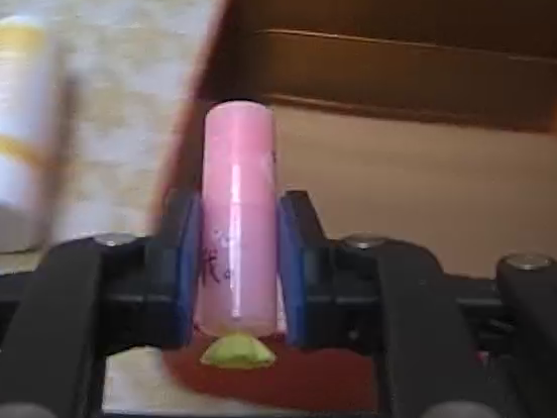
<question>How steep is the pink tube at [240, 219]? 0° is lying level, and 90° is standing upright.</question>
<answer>1 degree</answer>
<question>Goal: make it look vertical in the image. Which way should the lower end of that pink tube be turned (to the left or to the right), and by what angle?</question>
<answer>turn it left by 1 degree</answer>
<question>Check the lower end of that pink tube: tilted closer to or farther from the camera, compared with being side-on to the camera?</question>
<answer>closer</answer>
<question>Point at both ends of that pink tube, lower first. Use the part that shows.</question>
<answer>[243, 336] and [237, 101]</answer>
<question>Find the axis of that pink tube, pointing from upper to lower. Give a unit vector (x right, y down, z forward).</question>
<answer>[0.05, 0.85, -0.52]</answer>
